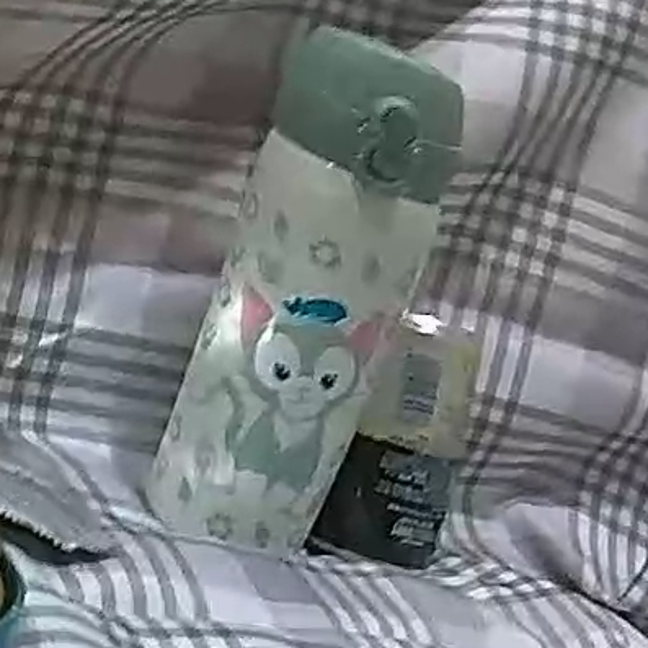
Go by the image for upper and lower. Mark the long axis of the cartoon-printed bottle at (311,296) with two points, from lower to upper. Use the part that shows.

(212,549) and (392,42)

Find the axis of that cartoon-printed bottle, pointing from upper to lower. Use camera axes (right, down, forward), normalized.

x=-0.37, y=0.88, z=0.30

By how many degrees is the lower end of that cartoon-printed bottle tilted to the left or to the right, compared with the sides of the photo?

left by 20°

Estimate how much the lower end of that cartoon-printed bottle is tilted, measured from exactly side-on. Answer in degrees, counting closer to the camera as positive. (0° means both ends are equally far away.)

-17

